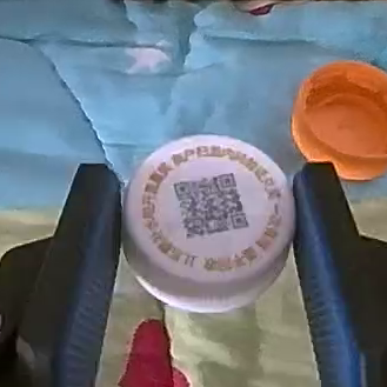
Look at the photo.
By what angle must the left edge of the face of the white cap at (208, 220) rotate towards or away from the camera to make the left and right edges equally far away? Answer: turn it 6 deg away from the camera
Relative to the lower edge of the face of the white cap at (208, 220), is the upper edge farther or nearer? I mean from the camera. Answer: farther
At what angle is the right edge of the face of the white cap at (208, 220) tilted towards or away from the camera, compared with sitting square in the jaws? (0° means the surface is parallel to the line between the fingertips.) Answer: 5 deg away
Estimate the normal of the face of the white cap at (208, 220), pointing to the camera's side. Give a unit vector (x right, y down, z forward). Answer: (0.08, -0.40, -0.92)
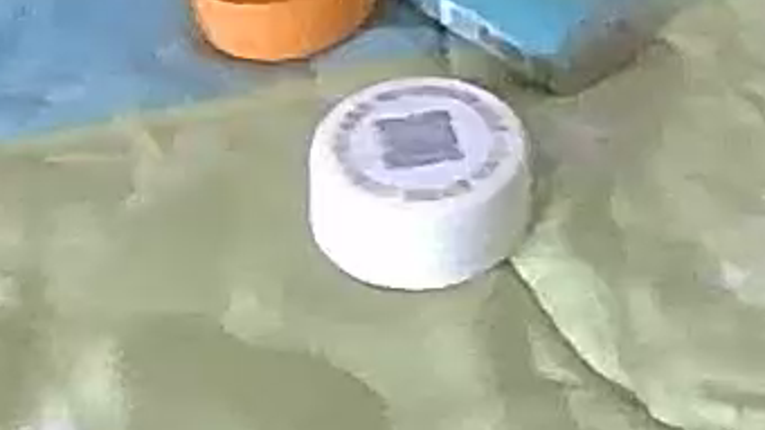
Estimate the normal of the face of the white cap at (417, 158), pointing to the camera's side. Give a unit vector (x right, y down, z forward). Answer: (-0.06, -0.72, -0.69)
